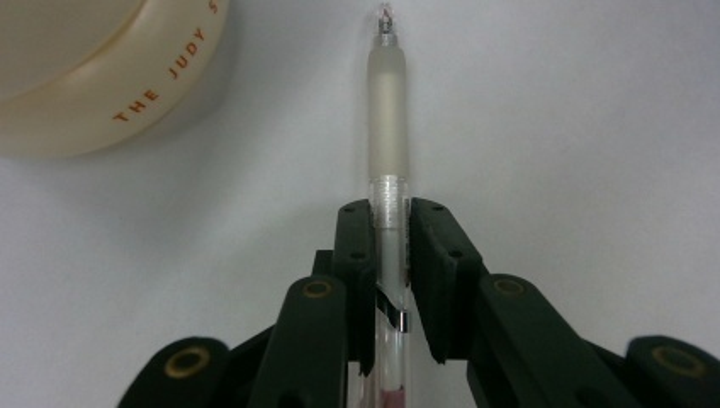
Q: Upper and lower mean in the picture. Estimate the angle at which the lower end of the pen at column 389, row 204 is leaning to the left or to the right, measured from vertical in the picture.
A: 2° to the right.
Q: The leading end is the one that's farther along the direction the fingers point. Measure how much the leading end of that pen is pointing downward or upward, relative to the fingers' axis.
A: 65° upward.
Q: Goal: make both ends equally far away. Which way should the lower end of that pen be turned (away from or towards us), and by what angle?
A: Turn it 8° away from us.
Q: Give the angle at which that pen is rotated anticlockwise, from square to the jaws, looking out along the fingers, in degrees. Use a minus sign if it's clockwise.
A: 2
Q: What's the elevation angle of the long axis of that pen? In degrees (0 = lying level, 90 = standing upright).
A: 0°.
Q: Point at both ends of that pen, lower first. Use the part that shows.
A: column 395, row 406 and column 383, row 4
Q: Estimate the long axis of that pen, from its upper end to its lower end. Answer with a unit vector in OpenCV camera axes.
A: x=0.02, y=0.99, z=-0.11
